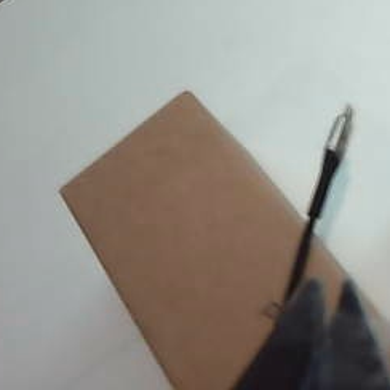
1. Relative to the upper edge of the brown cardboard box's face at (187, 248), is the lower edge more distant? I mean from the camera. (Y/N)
N
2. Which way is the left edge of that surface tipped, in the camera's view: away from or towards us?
away from us
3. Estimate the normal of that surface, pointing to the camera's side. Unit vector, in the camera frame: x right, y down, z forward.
(-0.42, -0.36, -0.83)
